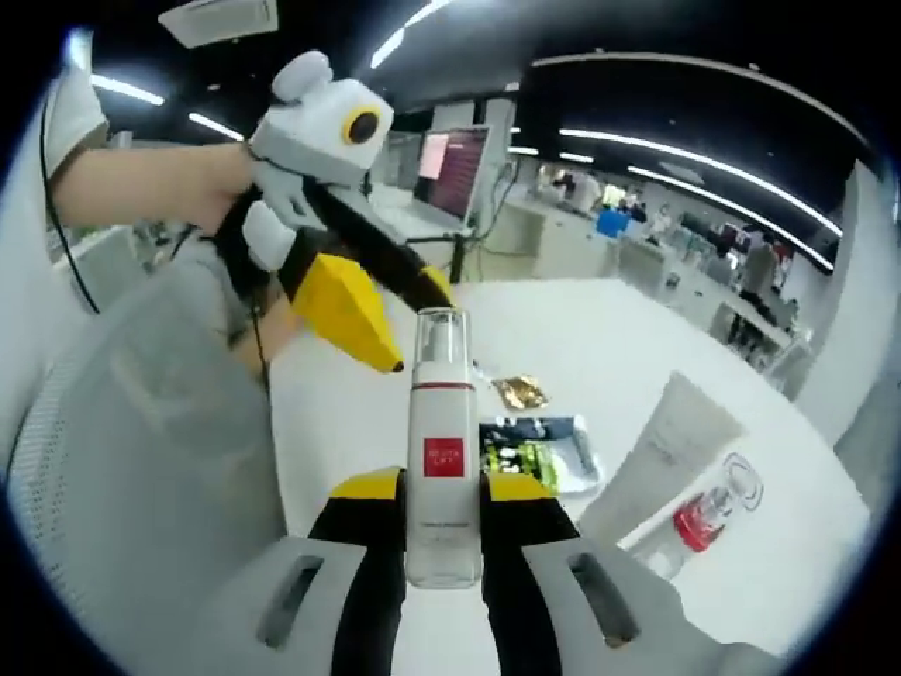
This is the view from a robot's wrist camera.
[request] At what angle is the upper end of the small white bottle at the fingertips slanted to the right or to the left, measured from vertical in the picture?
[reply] 0 degrees.
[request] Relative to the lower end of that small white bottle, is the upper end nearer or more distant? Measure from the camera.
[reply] More distant.
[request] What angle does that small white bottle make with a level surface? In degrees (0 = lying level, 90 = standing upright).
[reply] 26 degrees.
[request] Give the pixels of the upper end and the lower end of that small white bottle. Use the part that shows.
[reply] <441, 309> and <444, 588>
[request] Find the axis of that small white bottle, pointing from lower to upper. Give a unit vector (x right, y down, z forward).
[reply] (-0.02, -0.85, 0.53)
